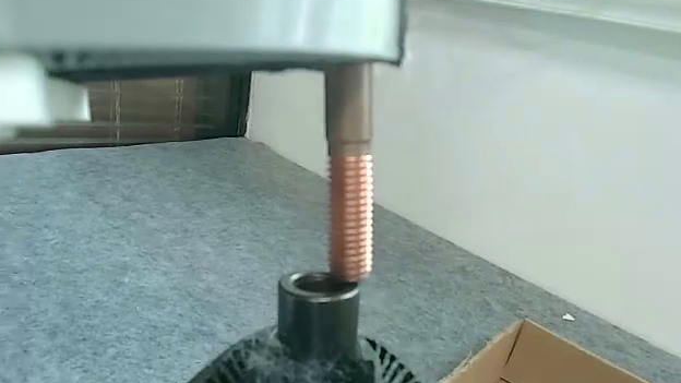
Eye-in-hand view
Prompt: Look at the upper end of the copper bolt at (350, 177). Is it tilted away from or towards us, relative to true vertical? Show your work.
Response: Ends: upper (347, 65); lower (353, 282)
Axis, lower to upper (right, down, forward): x=-0.03, y=-1.00, z=-0.04
Up: x=0.16, y=-0.93, z=-0.34
Result: Away.

